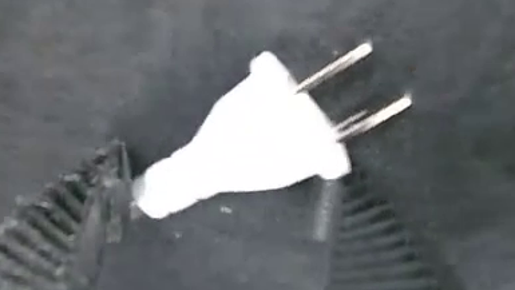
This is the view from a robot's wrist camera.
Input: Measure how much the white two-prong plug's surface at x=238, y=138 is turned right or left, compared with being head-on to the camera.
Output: 9 degrees left
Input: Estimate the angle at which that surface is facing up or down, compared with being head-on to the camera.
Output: 17 degrees down
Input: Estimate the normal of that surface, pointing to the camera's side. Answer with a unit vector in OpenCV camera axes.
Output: (-0.12, 0.29, -0.95)
